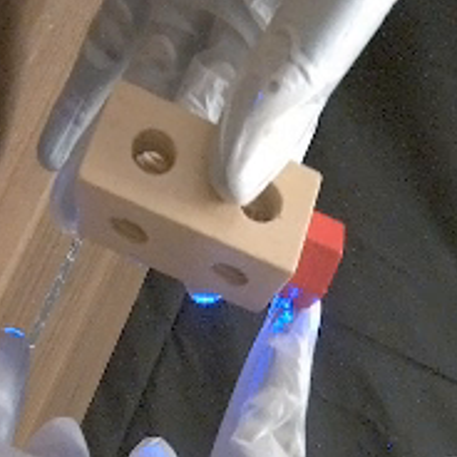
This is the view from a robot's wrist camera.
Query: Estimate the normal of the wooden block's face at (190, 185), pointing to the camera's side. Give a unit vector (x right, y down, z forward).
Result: x=0.19, y=-0.38, z=-0.90
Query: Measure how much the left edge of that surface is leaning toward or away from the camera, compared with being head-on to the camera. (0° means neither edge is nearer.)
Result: 8 deg toward.
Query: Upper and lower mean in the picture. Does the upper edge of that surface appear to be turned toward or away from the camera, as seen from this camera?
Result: Away.
